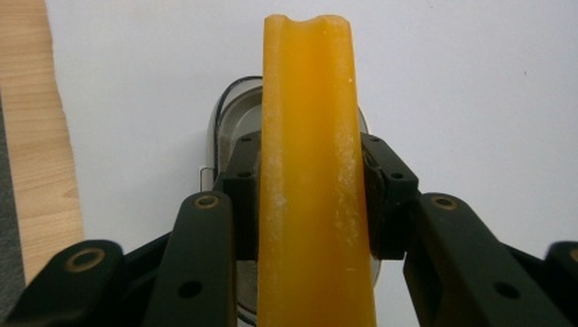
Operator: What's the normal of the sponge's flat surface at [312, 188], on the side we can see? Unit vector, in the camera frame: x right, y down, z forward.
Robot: x=-0.01, y=-0.27, z=-0.96
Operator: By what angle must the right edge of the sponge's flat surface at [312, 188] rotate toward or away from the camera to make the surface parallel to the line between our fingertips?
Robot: turn it away from the camera by 1°
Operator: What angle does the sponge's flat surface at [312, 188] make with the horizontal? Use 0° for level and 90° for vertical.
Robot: 11°
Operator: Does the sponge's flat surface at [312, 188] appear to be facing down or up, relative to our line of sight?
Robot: up
